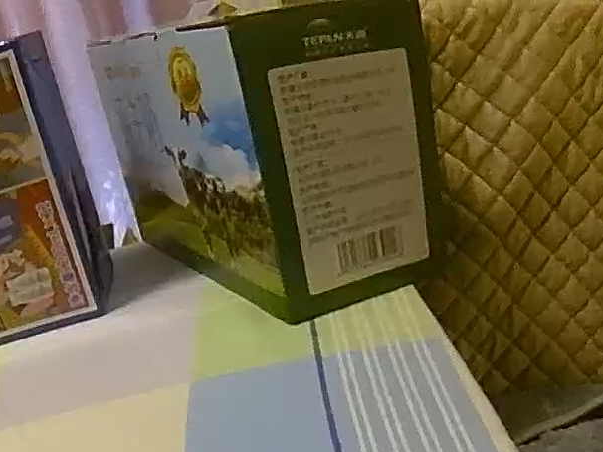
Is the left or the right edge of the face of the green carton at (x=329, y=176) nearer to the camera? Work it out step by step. Normal (right, down, forward): [0.50, 0.22, -0.84]
Result: Left
